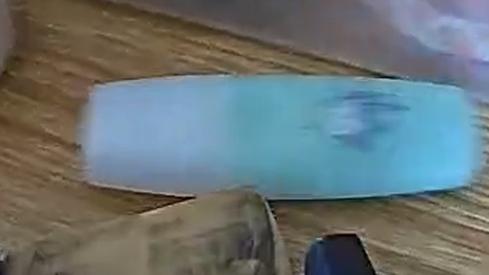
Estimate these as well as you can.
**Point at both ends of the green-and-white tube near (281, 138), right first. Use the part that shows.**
(484, 137) and (77, 136)

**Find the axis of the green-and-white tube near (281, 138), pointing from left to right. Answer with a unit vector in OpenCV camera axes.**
[1.00, 0.01, 0.01]

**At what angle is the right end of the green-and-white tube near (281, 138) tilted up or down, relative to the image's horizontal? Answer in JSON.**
{"direction": "none", "degrees": 0}

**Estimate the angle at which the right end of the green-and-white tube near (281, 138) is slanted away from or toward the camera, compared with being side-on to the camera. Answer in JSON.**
{"direction": "away", "degrees": 3}

